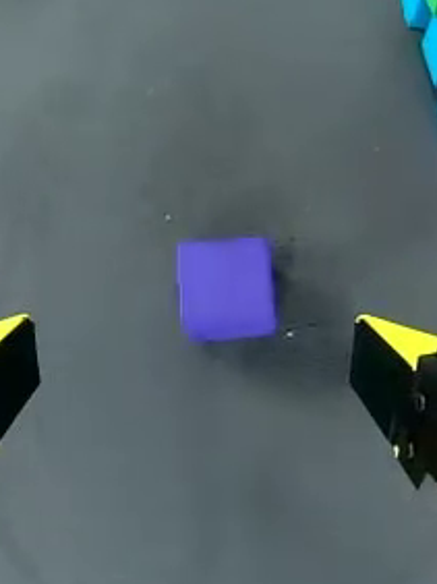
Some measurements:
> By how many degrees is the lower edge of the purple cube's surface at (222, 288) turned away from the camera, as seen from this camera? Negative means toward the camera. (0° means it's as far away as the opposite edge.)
-12
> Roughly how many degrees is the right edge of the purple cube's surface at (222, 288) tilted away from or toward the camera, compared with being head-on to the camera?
Toward the camera by 3 degrees
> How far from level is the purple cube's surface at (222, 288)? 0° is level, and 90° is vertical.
0 degrees
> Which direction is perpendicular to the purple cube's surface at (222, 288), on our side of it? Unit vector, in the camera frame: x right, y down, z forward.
[-0.05, -0.20, -0.98]
